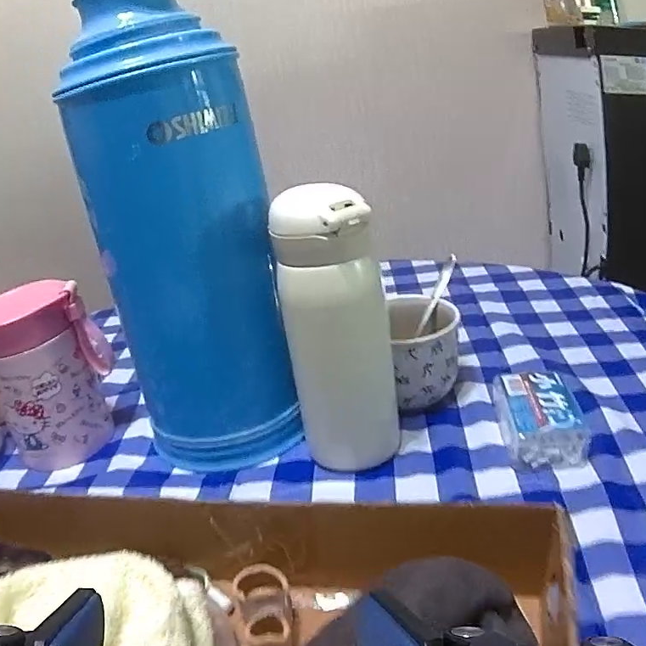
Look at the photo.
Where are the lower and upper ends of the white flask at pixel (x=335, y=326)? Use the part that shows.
(x=358, y=470) and (x=308, y=184)
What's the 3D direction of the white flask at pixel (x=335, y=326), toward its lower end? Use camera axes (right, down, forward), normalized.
[0.16, 0.90, 0.40]
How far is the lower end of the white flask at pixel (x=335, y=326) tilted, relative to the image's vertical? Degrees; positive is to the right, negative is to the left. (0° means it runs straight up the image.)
10
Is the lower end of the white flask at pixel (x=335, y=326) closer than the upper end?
No
